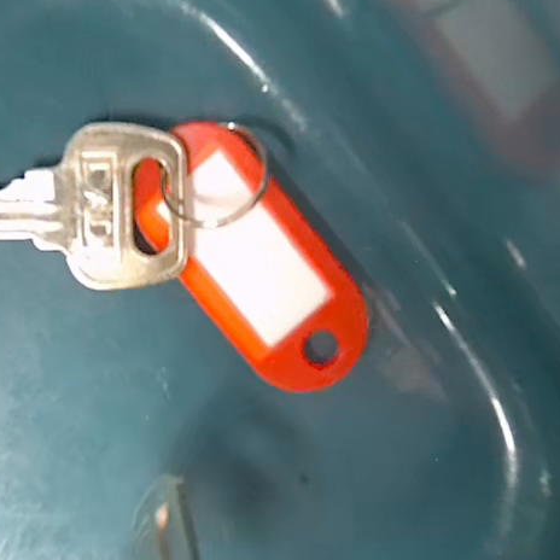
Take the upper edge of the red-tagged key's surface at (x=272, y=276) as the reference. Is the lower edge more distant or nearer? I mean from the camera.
more distant

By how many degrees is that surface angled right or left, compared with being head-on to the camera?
6° right

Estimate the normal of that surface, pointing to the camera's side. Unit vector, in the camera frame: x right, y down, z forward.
x=0.11, y=0.15, z=-0.98

